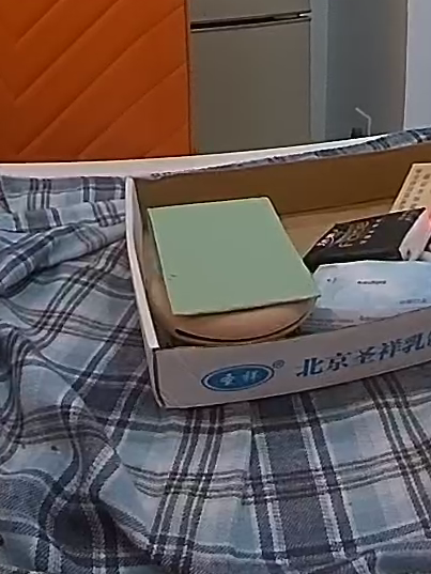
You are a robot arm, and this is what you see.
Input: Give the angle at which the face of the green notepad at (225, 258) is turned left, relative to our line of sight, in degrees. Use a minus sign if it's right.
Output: -2
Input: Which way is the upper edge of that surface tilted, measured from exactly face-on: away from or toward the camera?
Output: Away.
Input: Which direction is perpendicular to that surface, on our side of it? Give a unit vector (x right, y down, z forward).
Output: (0.02, -0.74, -0.67)
